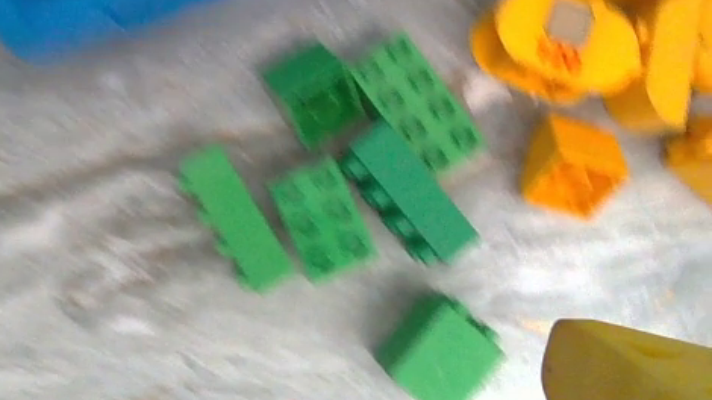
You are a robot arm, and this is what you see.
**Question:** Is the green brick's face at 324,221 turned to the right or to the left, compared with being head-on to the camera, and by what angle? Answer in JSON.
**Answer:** {"direction": "right", "degrees": 7}

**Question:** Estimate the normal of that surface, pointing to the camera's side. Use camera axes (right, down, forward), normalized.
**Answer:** [0.17, 0.01, -0.99]

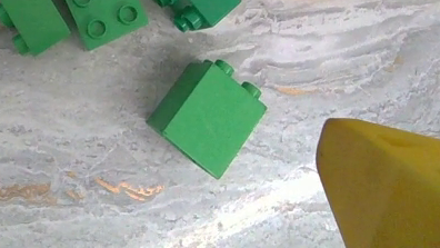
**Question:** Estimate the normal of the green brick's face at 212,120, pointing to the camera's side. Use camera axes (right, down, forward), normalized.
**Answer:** [0.35, 0.16, -0.92]

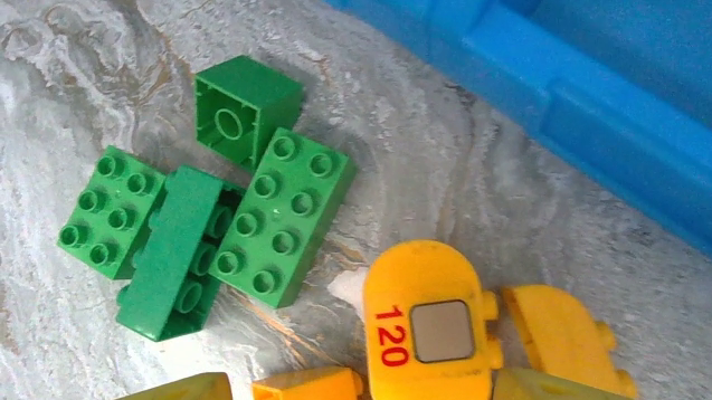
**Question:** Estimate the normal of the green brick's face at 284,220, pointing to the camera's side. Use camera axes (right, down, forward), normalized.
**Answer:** [-0.16, -0.15, -0.97]

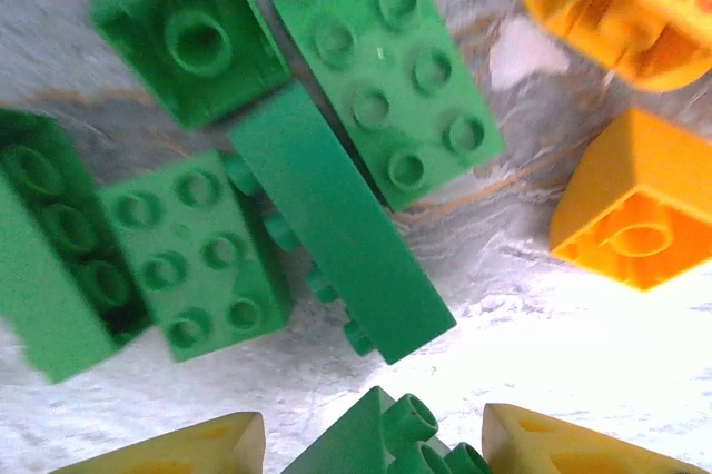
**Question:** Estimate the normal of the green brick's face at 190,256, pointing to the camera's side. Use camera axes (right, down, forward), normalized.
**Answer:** [-0.01, 0.13, -0.99]

